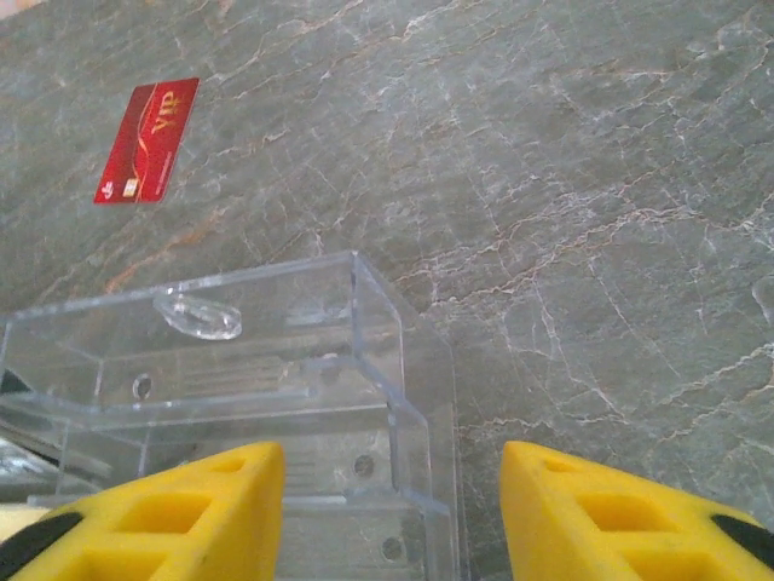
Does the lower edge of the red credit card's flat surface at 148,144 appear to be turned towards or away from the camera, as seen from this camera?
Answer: Towards
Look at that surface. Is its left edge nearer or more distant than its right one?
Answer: More distant
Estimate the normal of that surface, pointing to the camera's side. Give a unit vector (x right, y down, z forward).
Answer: [-0.32, -0.31, -0.89]
